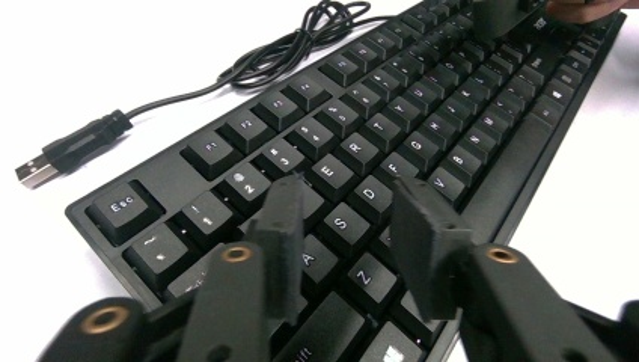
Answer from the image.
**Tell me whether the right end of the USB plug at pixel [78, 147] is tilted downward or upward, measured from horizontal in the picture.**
up

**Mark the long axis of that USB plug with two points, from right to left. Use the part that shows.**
[126, 115] and [22, 183]

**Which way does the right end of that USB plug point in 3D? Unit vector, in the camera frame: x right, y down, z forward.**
x=0.64, y=-0.65, z=0.40

